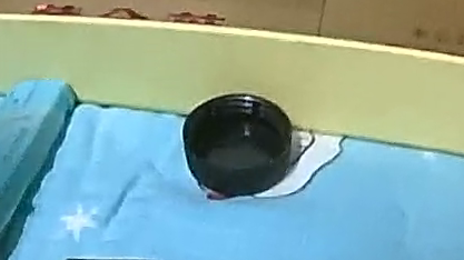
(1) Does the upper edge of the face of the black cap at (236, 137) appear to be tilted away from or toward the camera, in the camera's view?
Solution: Away.
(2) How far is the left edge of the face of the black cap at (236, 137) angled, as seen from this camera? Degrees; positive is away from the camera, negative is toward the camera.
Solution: 3
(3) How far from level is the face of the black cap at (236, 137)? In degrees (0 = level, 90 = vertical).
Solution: 18 degrees.
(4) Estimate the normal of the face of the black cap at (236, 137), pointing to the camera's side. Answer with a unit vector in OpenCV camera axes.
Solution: x=-0.05, y=-0.50, z=-0.86
